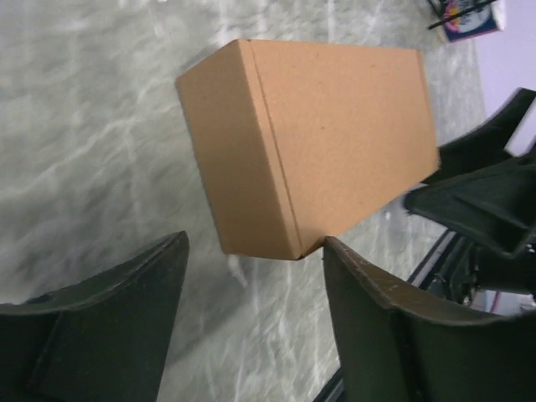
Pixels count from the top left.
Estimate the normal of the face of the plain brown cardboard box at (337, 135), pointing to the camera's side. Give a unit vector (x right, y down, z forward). [0.66, -0.04, -0.75]
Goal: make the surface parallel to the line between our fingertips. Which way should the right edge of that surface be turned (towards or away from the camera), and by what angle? turn it 42 deg towards the camera
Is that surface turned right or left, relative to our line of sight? right
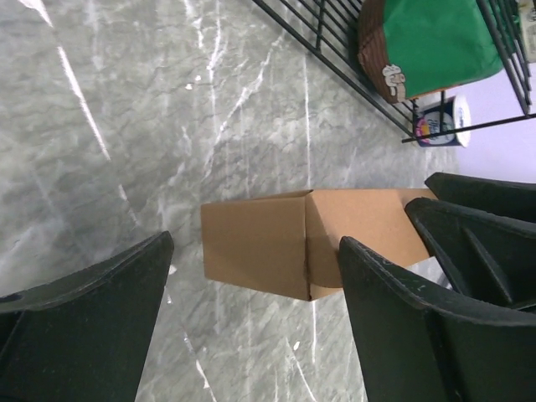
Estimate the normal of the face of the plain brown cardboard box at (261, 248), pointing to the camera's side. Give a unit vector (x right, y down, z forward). [-0.71, 0.04, -0.70]
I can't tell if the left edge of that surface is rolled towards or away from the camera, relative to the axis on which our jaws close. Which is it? away from the camera
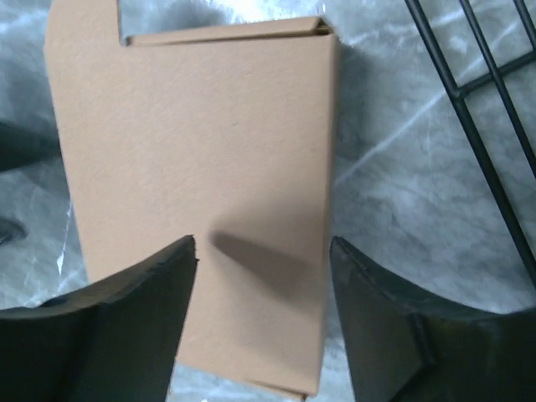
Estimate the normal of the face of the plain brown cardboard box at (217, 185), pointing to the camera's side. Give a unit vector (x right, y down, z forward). [-0.28, 0.36, -0.89]
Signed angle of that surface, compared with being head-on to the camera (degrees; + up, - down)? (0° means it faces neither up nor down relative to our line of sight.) -21
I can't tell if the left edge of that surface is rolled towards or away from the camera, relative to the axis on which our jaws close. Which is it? away from the camera
